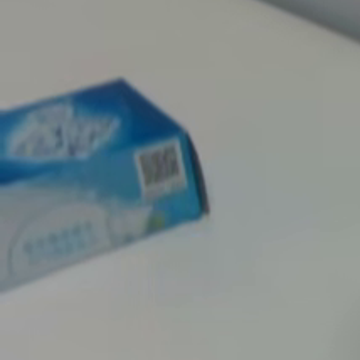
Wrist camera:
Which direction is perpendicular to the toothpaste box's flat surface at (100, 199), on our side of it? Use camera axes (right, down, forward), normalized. x=0.49, y=0.42, z=-0.77
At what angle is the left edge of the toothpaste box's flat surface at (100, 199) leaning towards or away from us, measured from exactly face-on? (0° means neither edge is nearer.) 29 deg towards us
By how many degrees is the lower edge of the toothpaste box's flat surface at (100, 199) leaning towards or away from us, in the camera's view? 28 deg away from us
